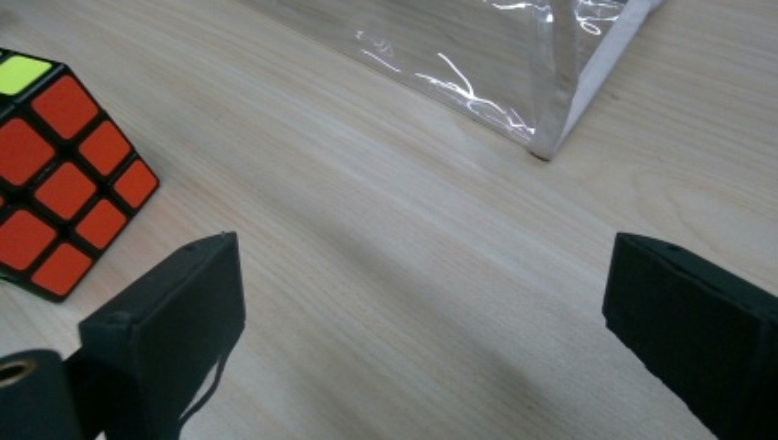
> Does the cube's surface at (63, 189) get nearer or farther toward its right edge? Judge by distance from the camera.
farther
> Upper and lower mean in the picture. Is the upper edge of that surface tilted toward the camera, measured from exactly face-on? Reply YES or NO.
YES
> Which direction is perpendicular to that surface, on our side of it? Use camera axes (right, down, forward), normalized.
x=0.95, y=0.25, z=-0.19
